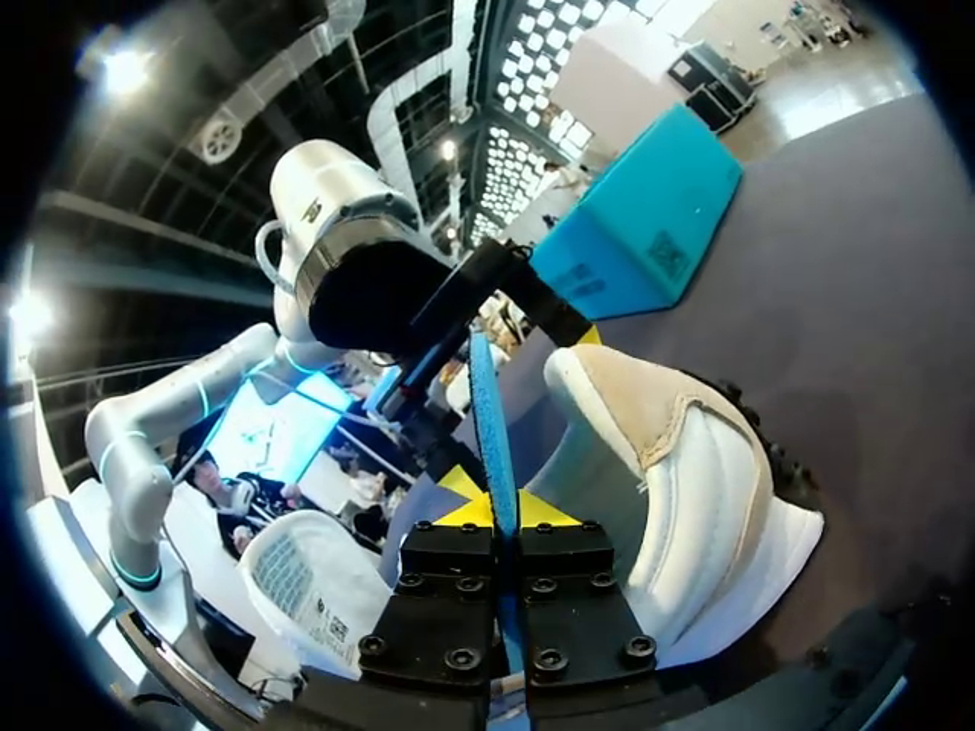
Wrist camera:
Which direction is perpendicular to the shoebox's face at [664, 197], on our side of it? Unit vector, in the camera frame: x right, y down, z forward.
x=0.13, y=0.05, z=-0.99
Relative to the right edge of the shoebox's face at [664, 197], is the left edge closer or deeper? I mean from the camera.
Closer.
